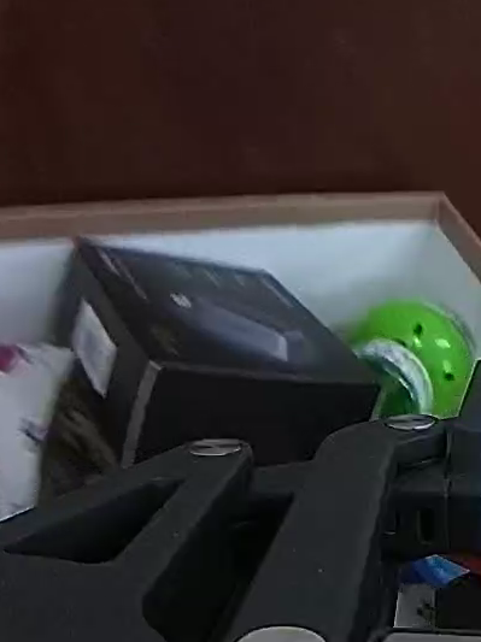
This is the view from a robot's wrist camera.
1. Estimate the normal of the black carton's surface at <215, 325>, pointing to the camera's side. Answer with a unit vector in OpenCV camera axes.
(0.31, -0.87, -0.39)
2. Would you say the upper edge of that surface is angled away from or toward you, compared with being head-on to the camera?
away
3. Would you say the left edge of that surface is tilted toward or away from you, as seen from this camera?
toward
